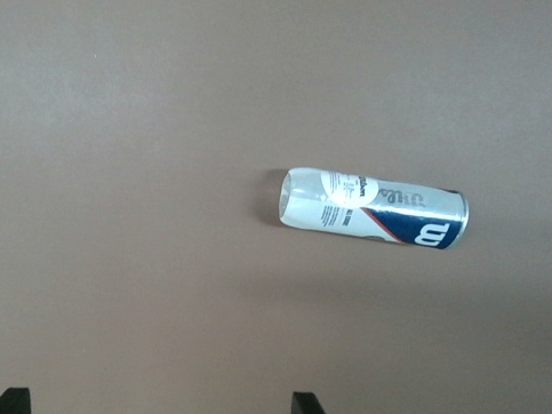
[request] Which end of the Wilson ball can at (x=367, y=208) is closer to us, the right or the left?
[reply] The left end.
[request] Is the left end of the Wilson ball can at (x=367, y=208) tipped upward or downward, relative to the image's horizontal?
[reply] Upward.
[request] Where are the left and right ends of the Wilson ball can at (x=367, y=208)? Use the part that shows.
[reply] (x=281, y=194) and (x=466, y=225)
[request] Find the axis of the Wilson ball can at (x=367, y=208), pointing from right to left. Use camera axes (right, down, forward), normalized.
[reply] [-0.97, -0.17, -0.16]
